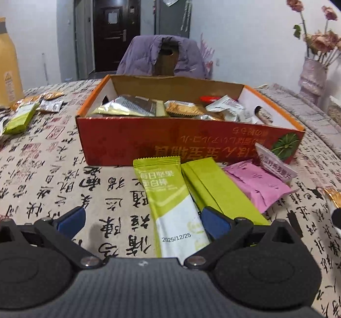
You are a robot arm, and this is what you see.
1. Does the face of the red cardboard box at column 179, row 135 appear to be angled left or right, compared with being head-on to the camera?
Right.
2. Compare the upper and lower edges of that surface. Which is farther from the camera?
The lower edge.
